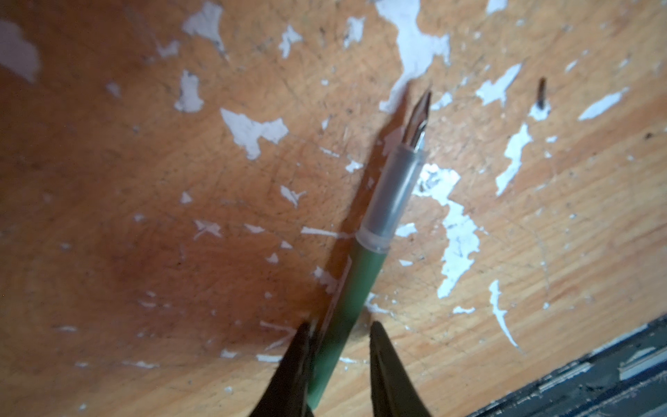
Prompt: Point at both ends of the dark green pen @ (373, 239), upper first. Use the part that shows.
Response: (435, 90) and (305, 404)

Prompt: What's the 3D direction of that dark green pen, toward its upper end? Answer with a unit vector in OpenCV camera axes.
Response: [0.33, -0.89, -0.33]

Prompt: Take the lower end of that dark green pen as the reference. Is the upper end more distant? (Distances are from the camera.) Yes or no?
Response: no

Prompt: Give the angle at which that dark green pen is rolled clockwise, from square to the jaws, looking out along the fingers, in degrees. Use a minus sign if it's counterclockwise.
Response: 20

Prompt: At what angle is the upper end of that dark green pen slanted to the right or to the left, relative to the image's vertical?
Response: 22 degrees right

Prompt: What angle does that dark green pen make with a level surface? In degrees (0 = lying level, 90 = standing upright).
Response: 2 degrees

